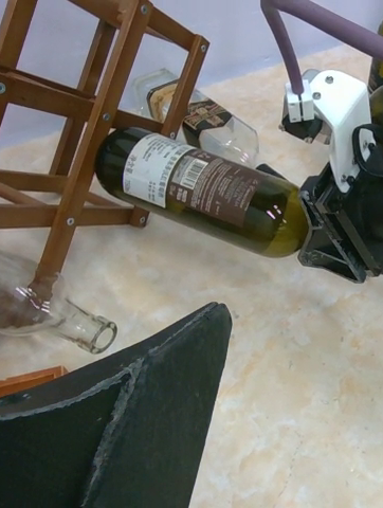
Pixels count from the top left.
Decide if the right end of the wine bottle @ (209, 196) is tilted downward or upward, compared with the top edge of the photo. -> Down
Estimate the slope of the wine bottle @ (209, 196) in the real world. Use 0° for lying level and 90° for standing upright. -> 1°
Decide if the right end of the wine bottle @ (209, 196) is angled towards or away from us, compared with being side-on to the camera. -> Towards
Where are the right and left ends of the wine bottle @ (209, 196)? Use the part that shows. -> (305, 237) and (99, 149)
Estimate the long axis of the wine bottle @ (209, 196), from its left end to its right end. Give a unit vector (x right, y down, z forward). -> [0.79, 0.39, -0.48]
